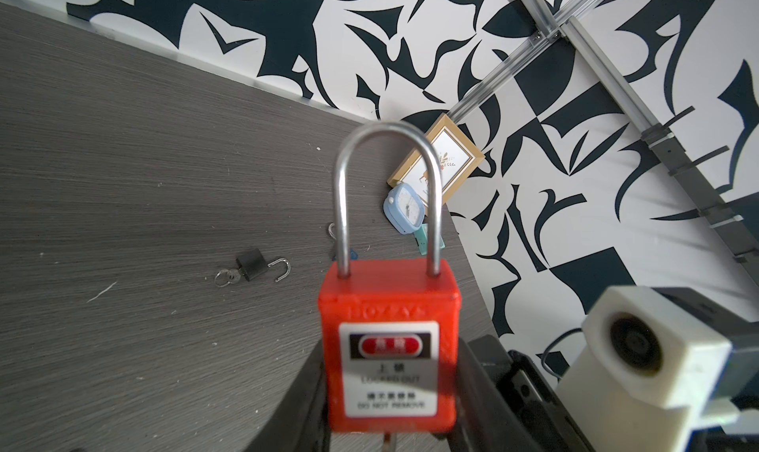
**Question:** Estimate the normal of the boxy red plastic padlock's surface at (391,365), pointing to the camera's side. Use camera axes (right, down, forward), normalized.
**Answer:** x=-0.03, y=0.30, z=-0.95

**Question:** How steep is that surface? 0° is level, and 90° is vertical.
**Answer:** 60 degrees

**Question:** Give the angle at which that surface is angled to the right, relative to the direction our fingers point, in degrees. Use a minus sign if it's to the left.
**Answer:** 0

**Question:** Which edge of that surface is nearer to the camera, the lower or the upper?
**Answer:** upper

